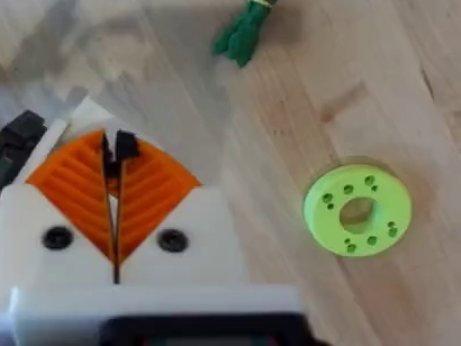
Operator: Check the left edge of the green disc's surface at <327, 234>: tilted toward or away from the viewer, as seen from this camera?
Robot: Toward
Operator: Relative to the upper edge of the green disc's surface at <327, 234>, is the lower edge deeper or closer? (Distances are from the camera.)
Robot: Deeper
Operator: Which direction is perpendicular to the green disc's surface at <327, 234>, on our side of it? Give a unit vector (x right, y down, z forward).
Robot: x=0.19, y=0.29, z=-0.94
